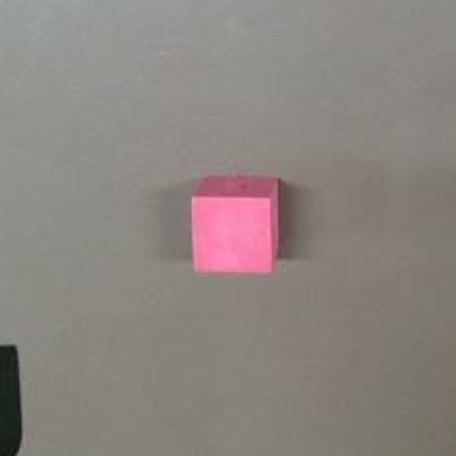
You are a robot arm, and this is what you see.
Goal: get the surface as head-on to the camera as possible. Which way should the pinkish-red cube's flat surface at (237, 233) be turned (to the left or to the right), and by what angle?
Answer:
Turn it right by 8°.
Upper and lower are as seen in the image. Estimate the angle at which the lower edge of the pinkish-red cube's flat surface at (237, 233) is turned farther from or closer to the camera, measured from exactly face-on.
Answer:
Farther by 18°.
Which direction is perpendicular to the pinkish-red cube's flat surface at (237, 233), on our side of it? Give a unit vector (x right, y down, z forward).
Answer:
x=-0.14, y=0.31, z=-0.94
